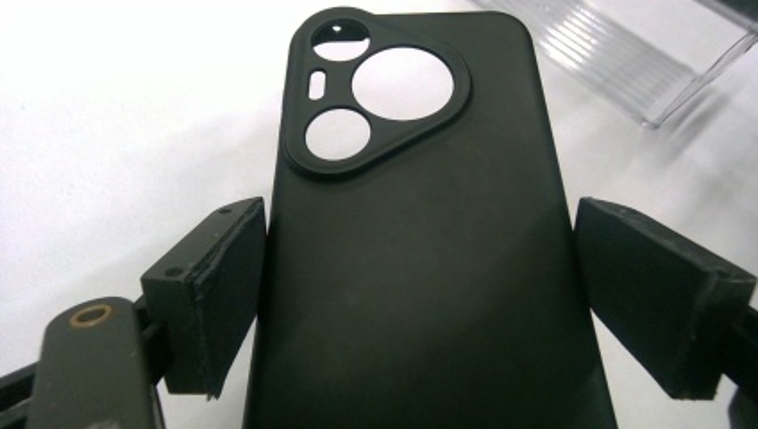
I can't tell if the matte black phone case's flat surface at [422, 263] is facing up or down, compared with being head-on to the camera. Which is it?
up

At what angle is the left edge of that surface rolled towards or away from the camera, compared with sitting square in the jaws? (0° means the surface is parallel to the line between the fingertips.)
1° away from the camera

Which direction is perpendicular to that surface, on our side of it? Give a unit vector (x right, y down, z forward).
(-0.01, -0.41, -0.91)

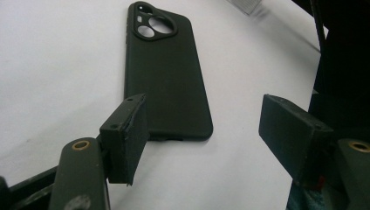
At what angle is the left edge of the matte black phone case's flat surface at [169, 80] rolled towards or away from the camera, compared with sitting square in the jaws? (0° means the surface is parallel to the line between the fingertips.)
22° towards the camera

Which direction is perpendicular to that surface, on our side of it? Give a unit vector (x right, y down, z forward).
(0.38, -0.48, -0.79)

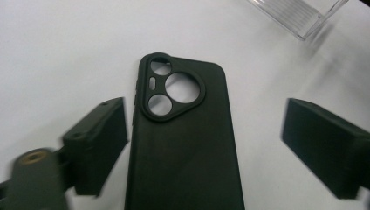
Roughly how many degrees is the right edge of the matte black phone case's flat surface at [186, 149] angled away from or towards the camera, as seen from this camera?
15° away from the camera

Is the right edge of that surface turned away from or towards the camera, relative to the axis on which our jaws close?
away from the camera

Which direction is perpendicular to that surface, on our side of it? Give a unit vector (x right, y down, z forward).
(0.25, -0.43, -0.87)

